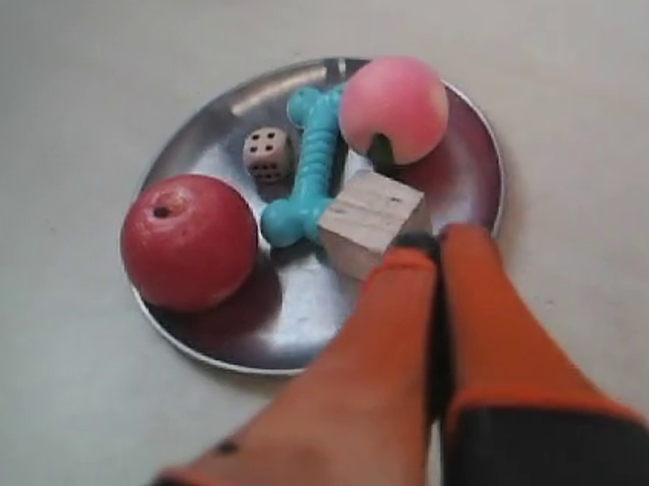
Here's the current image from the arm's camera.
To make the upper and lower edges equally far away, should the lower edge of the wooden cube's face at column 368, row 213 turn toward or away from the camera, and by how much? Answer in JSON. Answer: {"turn": "away", "degrees": 39}
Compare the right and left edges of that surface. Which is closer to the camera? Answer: right
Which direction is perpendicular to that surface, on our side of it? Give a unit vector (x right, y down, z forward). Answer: x=-0.22, y=-0.59, z=-0.78
